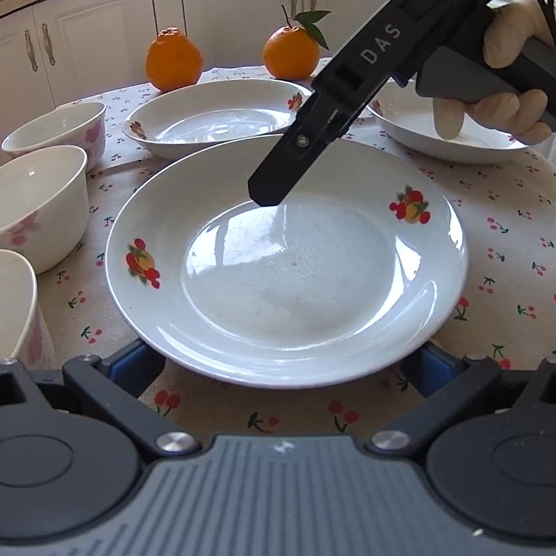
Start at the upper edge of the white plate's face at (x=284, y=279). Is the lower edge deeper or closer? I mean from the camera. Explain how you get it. Normal (right, down, forward): [-0.02, -0.62, -0.78]
Result: Closer.
